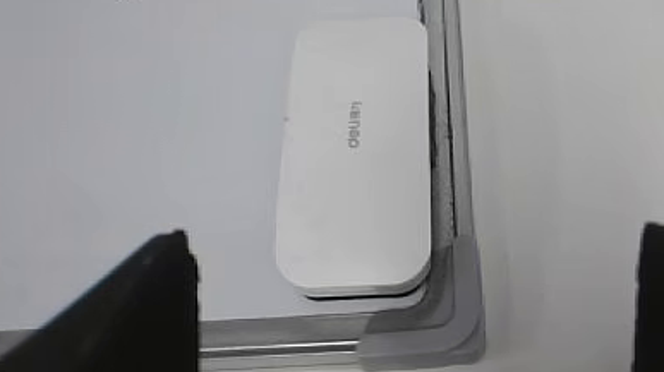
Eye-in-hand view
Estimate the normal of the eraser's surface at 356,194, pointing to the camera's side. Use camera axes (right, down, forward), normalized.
(-0.16, -0.59, -0.79)
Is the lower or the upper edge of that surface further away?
Upper
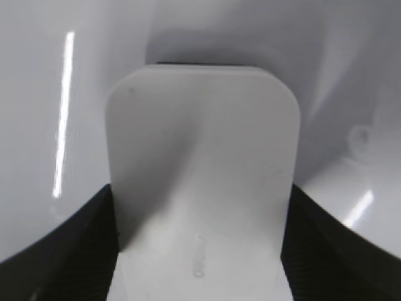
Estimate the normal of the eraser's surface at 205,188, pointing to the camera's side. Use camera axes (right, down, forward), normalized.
(-0.02, 0.37, -0.93)
